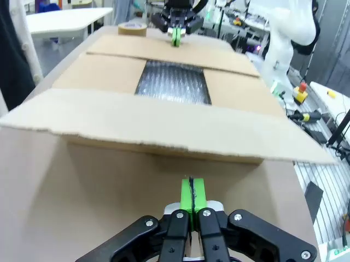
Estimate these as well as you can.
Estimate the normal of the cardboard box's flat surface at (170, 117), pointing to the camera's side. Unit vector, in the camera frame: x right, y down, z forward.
x=0.16, y=-0.89, z=-0.43
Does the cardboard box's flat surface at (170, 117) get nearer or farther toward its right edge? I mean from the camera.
farther
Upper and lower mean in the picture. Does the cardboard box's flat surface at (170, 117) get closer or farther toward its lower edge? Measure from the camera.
closer
